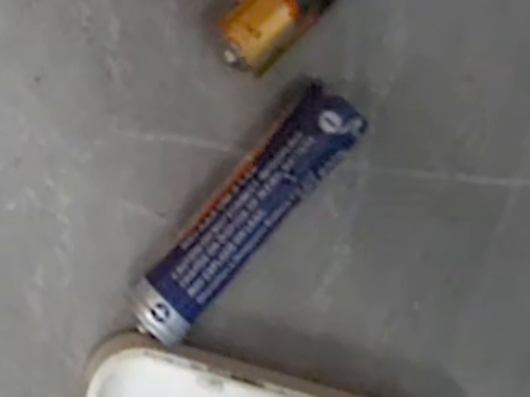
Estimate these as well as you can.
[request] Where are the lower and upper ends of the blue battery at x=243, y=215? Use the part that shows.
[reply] x=143, y=334 and x=342, y=96
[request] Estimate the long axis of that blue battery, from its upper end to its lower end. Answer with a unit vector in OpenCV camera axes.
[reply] (-0.66, 0.75, -0.02)
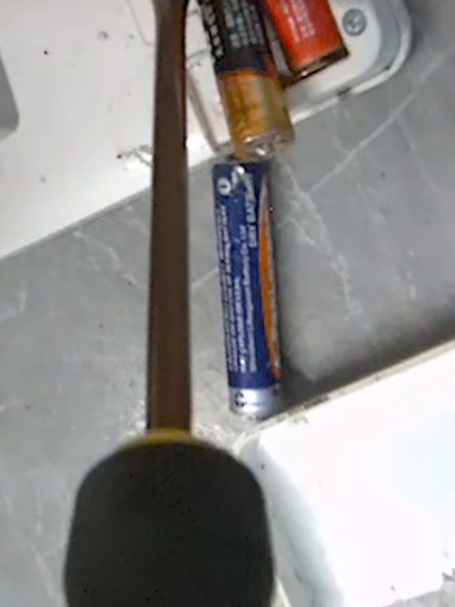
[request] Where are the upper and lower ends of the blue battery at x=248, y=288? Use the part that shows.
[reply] x=240, y=164 and x=256, y=416
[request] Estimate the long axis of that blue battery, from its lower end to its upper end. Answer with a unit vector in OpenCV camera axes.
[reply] (-0.06, -0.99, -0.12)
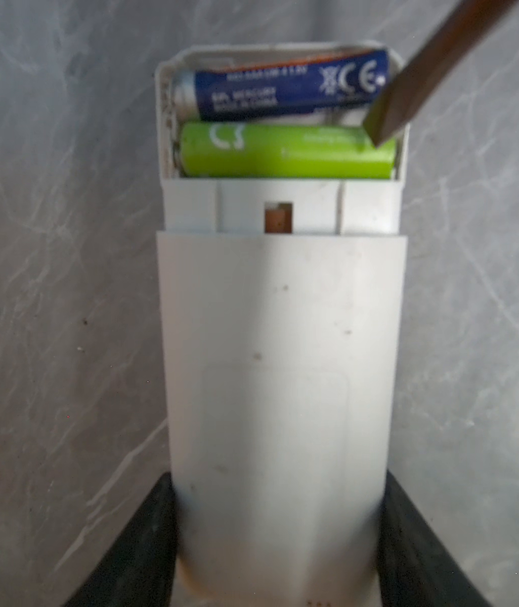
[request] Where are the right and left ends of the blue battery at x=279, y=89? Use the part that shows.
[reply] x=388, y=77 and x=173, y=100
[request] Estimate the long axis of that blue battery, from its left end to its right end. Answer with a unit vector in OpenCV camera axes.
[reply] (0.99, -0.04, -0.16)
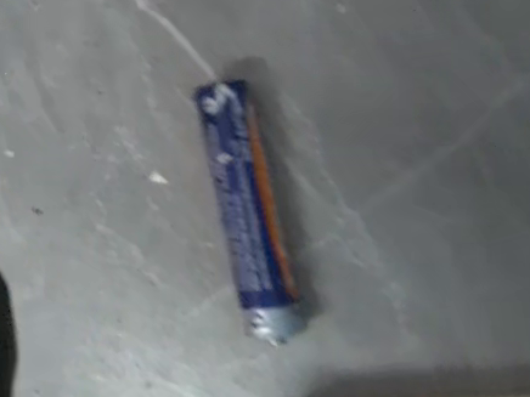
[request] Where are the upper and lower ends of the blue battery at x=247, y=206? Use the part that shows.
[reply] x=219, y=80 and x=277, y=343
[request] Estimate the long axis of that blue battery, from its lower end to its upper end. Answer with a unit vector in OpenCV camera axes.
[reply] (-0.19, -0.98, 0.04)
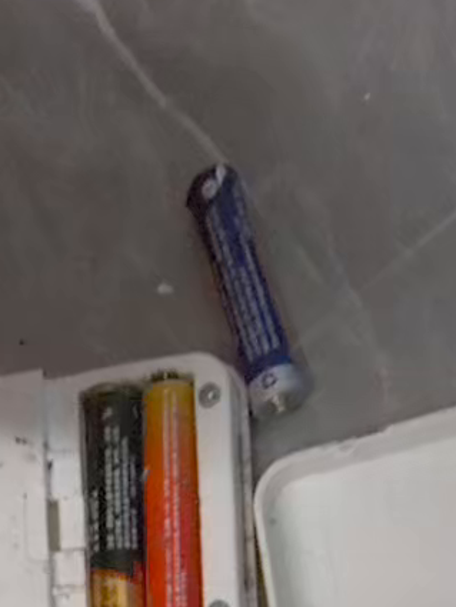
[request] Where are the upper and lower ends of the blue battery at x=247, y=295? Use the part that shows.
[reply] x=205, y=169 and x=285, y=412
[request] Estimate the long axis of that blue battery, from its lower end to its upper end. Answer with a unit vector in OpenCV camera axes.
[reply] (-0.34, -0.83, 0.45)
